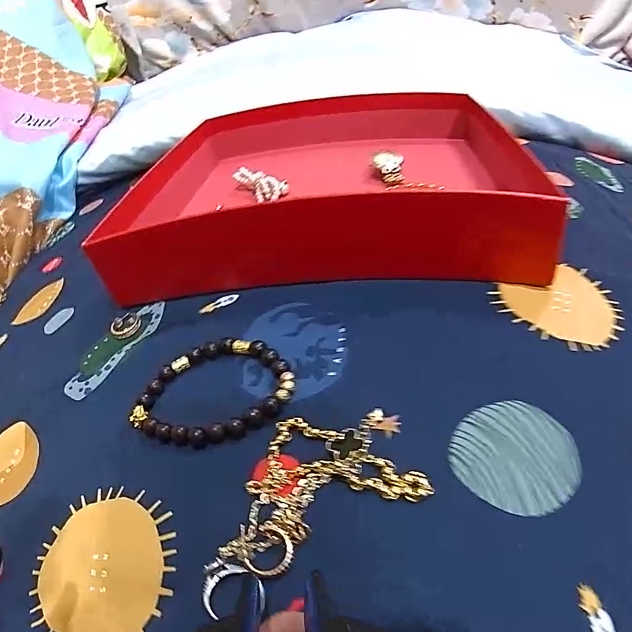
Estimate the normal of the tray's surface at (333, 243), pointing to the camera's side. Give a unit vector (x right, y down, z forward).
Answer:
[-0.10, 0.68, -0.73]
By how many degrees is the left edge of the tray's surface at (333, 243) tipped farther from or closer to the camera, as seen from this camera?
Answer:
4° farther from the camera
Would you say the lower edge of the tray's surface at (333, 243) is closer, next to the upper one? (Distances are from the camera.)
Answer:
no
